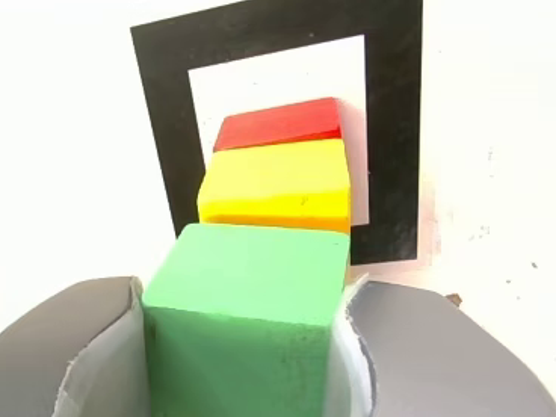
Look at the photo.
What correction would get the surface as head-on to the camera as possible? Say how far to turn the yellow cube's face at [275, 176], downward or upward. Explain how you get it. Normal (right, down, forward): x=-0.06, y=-0.90, z=-0.43
Result: turn it downward by 67 deg
